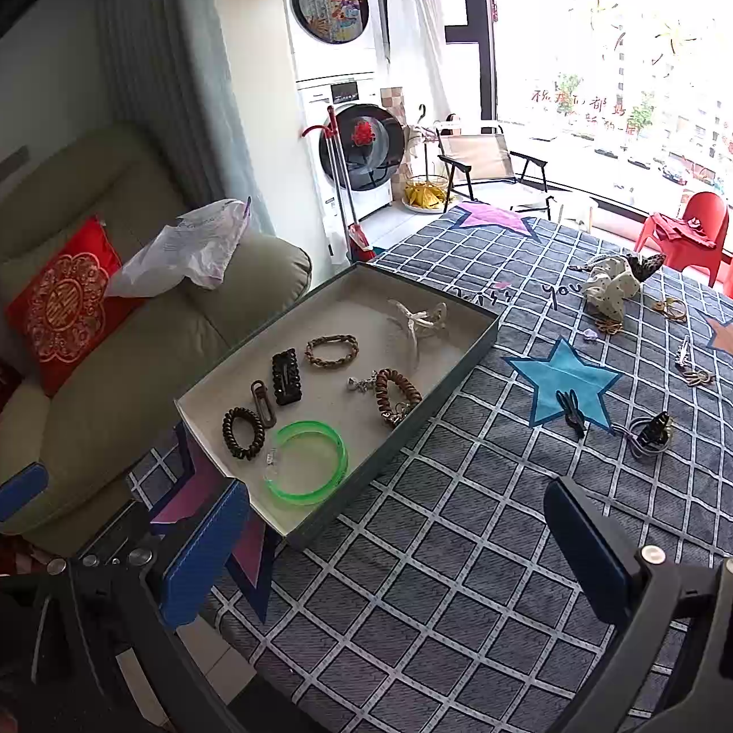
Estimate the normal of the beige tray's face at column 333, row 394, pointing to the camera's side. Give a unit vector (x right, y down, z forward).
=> x=-0.13, y=-0.68, z=-0.72
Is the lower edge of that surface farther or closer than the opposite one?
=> Closer
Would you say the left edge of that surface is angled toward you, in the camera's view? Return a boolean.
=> False
